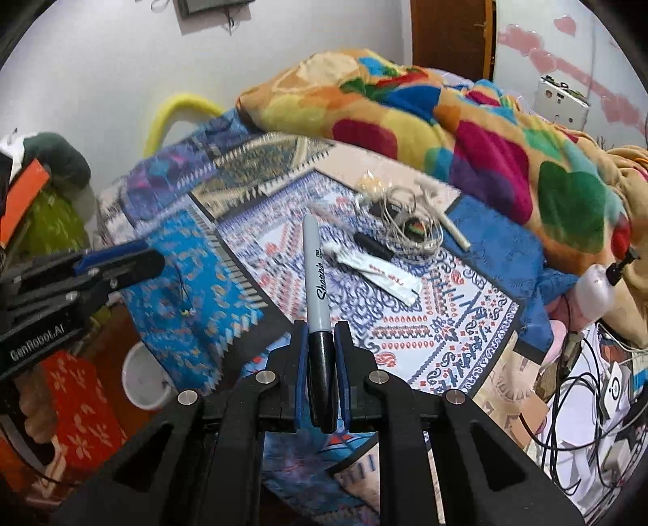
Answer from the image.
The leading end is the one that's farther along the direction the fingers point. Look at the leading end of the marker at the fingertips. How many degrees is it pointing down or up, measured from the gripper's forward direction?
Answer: Up by 36 degrees
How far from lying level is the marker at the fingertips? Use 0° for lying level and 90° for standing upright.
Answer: 3 degrees
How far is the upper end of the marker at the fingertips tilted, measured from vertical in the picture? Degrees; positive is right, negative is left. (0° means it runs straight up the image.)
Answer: -4
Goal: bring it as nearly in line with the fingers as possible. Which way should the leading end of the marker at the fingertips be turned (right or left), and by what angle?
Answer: Turn it right by 4 degrees
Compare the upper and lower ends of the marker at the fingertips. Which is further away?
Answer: Upper
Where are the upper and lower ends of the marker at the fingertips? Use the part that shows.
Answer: 310,214 and 326,433
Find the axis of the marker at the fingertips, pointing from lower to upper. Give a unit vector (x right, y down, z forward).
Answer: x=-0.08, y=-0.76, z=0.65
